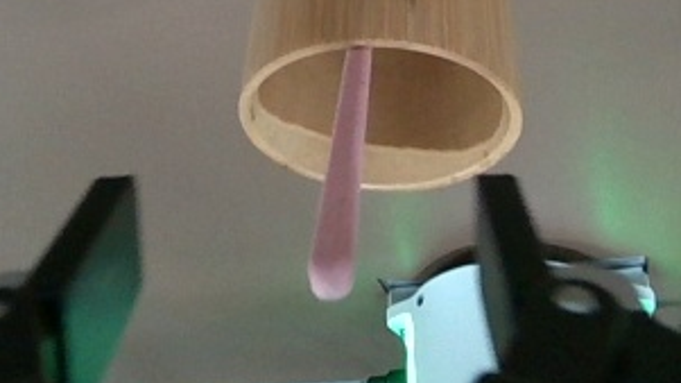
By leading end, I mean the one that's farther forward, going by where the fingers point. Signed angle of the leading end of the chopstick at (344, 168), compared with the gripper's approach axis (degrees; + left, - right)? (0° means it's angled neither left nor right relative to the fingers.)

-5

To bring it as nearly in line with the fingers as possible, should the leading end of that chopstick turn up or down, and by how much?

turn it 17 degrees down

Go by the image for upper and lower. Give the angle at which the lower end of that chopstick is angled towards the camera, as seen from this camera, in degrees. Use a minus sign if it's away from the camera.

49

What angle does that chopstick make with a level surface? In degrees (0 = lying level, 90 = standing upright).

71 degrees

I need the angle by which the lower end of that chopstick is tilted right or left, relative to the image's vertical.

7 degrees left

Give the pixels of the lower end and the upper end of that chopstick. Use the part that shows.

(327, 300) and (359, 46)

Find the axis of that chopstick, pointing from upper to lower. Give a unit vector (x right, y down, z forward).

[-0.09, 0.68, -0.73]

